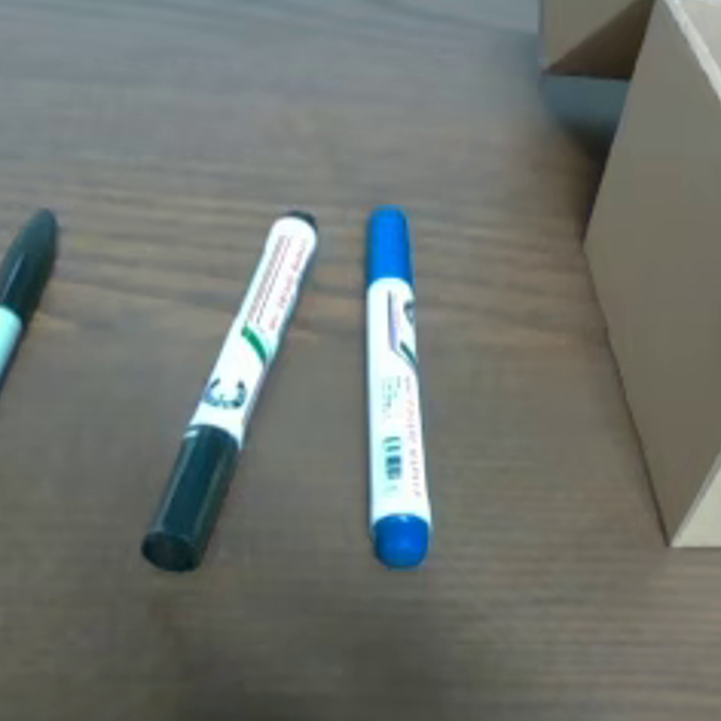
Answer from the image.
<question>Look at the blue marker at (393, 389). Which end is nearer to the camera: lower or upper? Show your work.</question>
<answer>Ends: upper (386, 209); lower (400, 567)
Axis, lower to upper (right, down, forward): [-0.01, -0.70, 0.71]
Result: the lower end</answer>
